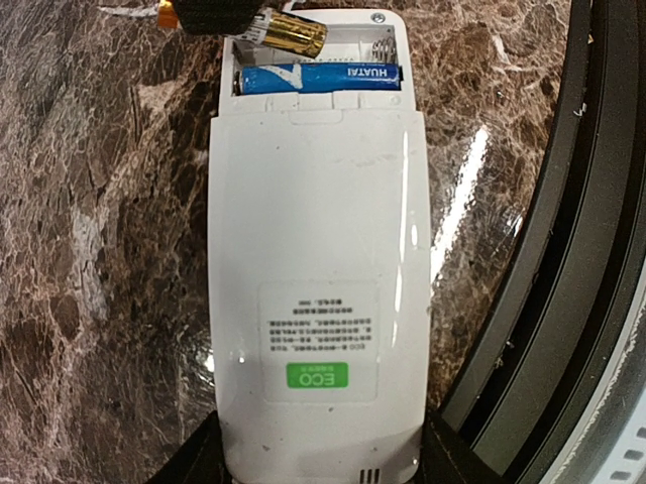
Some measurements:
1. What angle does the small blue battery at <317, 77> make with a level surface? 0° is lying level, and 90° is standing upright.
0°
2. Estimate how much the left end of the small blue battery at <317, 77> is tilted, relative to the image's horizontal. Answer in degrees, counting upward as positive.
-2
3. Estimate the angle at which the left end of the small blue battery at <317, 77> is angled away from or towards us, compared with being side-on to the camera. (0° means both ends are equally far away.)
away from us by 2°
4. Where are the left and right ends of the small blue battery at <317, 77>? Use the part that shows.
<234, 83> and <400, 78>
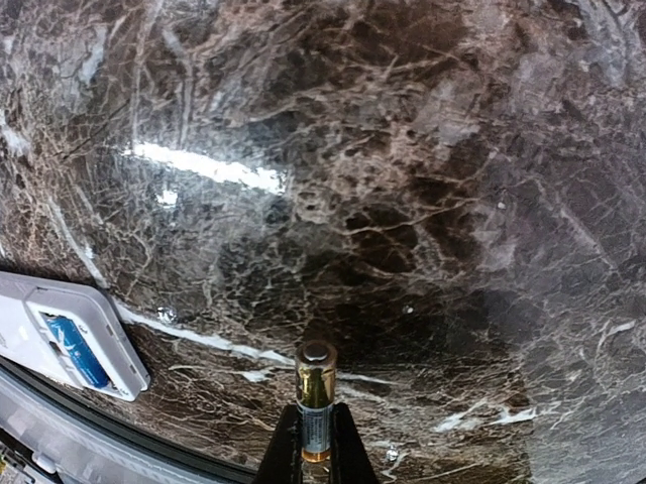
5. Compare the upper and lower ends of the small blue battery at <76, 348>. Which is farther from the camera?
the lower end
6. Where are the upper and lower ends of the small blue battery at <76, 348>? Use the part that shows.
<51, 308> and <104, 387>
